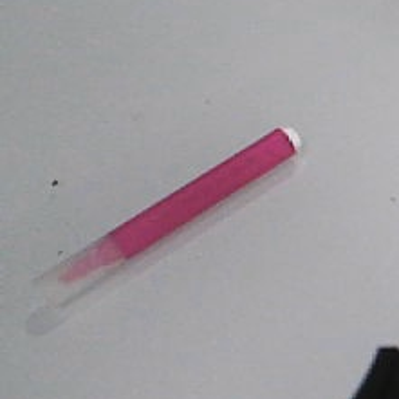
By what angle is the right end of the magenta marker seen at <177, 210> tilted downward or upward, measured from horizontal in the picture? upward by 32 degrees
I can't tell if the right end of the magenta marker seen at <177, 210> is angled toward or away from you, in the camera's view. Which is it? away from me
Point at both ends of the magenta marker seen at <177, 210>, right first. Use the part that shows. <297, 134> and <43, 295>
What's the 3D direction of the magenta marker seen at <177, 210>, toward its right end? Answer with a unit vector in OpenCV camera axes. [0.81, -0.56, 0.16]
